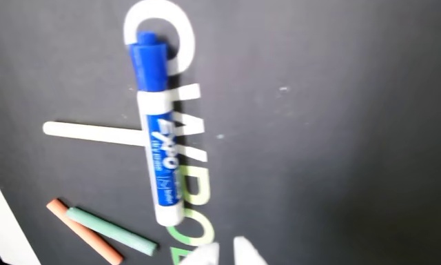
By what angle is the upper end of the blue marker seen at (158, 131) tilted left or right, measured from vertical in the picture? 7° left
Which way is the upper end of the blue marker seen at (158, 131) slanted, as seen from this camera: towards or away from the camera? Towards the camera
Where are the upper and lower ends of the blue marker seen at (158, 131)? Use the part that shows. (145, 32) and (169, 226)
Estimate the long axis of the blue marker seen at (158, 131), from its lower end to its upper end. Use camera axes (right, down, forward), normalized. [-0.01, -0.92, -0.40]
